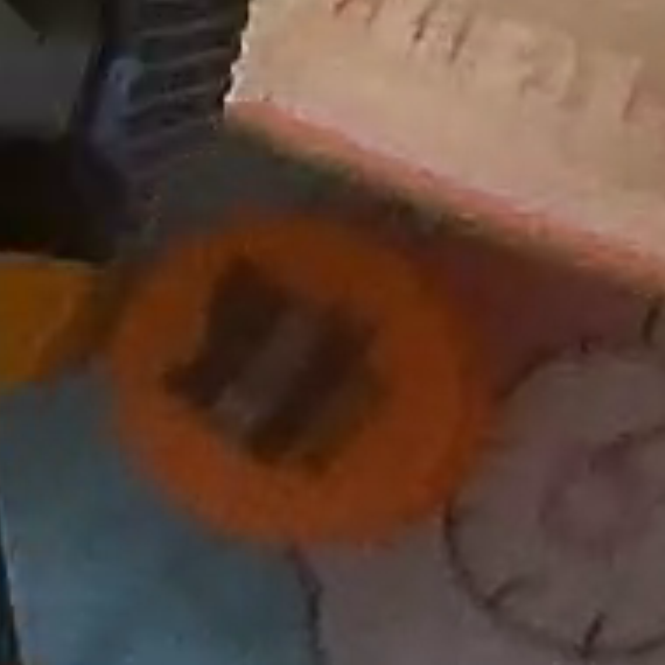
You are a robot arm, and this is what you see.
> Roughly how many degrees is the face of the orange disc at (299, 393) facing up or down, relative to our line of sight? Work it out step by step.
Normal (right, down, forward): x=-0.24, y=-0.01, z=-0.97
Result: 1° down.
